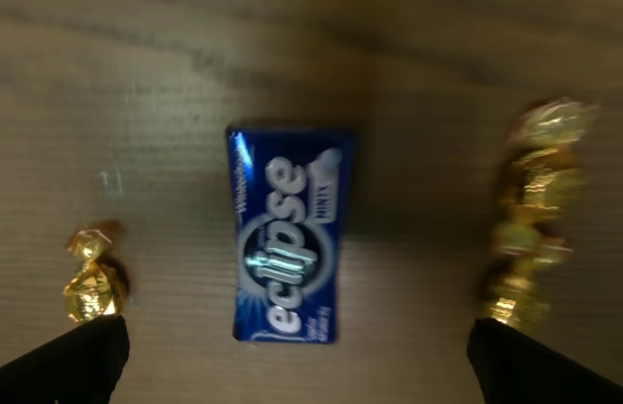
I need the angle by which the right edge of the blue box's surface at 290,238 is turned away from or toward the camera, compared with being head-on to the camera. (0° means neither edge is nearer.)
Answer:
toward by 4°
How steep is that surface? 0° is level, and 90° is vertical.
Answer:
2°
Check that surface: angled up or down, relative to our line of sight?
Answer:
down
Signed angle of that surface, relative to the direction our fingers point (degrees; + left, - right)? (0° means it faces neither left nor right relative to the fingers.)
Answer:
1
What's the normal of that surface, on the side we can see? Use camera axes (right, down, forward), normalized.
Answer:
(-0.01, 0.26, -0.97)
